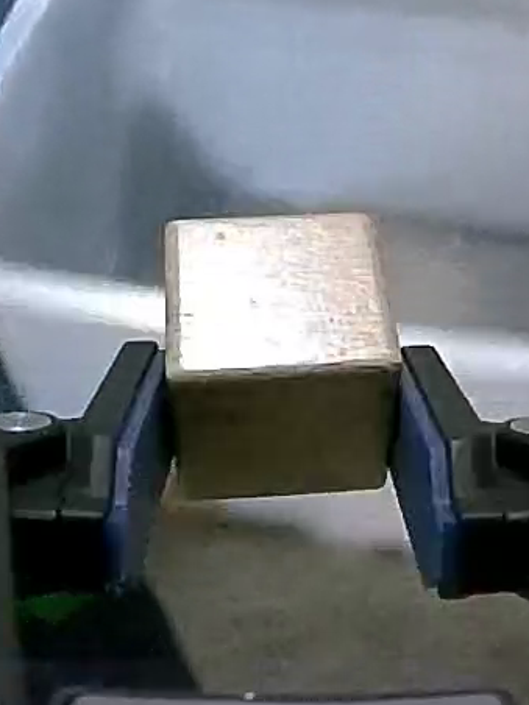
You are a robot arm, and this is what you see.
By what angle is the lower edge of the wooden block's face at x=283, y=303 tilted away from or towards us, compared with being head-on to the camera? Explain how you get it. Normal (right, down, forward): [-0.02, -0.66, -0.75]
Result: Towards by 44°.
